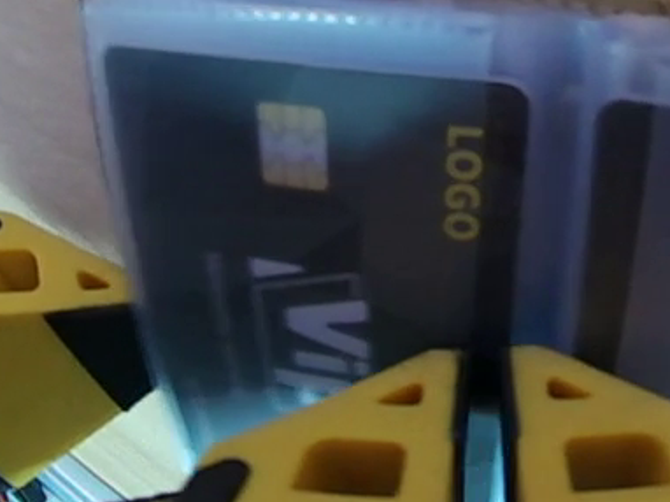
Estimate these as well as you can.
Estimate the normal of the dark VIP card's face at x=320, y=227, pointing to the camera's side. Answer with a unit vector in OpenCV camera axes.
(-0.32, 0.55, -0.78)

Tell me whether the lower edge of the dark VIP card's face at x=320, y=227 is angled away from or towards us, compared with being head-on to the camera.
away

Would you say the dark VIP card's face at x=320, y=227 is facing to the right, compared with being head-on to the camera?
nope

